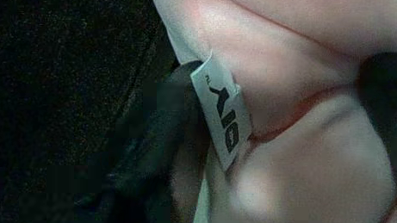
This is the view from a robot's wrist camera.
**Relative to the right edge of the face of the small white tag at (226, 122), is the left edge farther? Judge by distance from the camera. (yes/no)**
no

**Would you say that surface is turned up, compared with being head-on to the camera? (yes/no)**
no

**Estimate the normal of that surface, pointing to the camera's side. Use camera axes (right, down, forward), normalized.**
[0.61, 0.29, -0.74]

